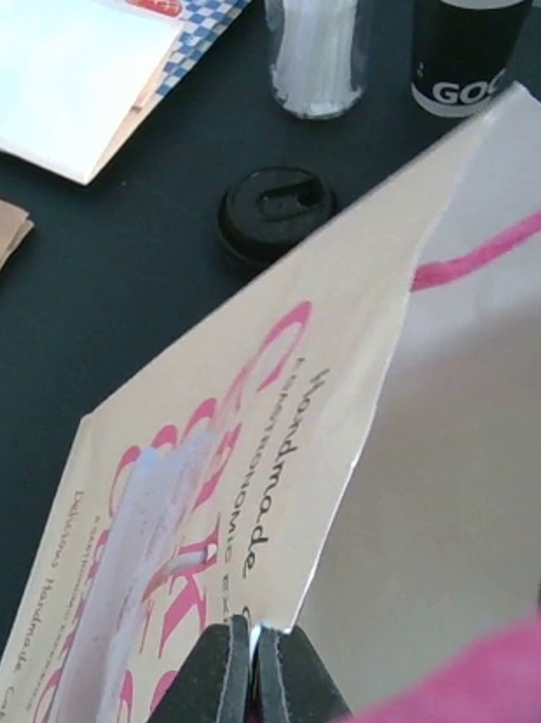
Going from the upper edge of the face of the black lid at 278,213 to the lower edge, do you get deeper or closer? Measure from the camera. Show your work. Normal (right, down, forward): (-0.01, -0.51, -0.86)
Result: Closer.
